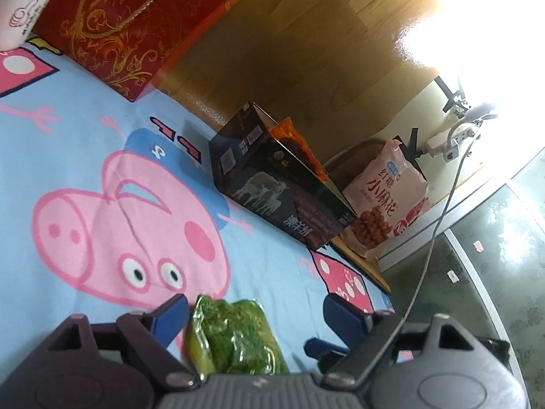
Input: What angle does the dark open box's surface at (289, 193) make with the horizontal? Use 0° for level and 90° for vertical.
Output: 87 degrees.
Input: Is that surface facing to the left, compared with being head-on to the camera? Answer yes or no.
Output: No.
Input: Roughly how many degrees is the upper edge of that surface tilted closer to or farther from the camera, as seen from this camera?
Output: 39 degrees closer.
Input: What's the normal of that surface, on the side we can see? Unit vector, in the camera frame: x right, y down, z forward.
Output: x=0.24, y=0.63, z=-0.73
